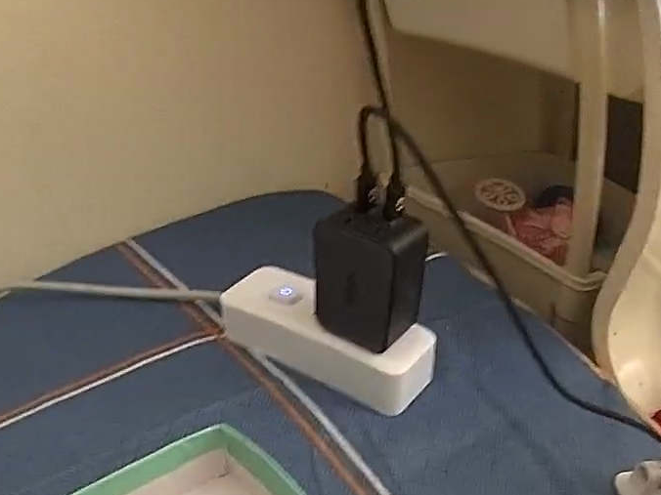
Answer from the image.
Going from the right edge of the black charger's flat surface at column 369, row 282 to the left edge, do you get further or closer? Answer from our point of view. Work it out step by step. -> Normal (right, down, forward): x=-0.47, y=0.42, z=-0.77
Result: Further
